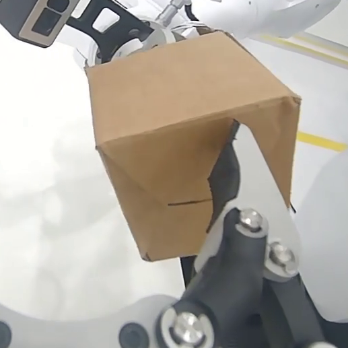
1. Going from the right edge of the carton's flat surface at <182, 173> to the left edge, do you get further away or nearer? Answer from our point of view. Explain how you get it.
Normal (right, down, forward): x=0.24, y=0.68, z=-0.69
Result: nearer
